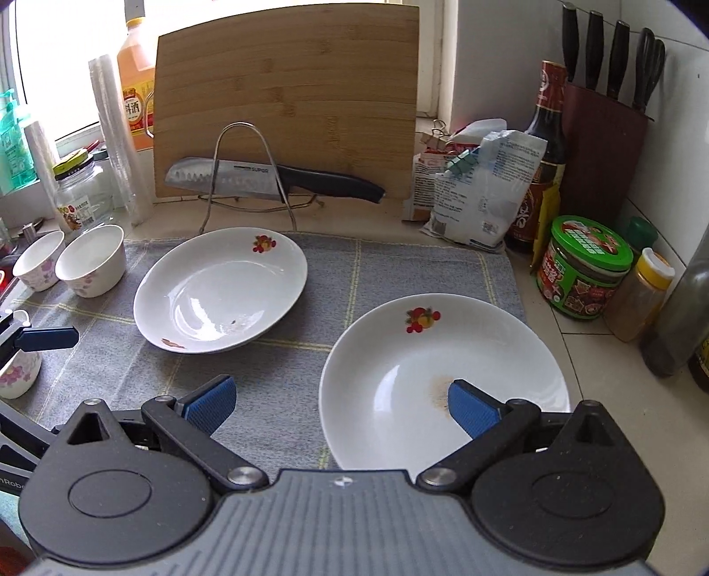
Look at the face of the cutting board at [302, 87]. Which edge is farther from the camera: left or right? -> left
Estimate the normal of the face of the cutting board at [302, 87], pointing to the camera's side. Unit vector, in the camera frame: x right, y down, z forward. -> (-0.09, 0.40, -0.91)
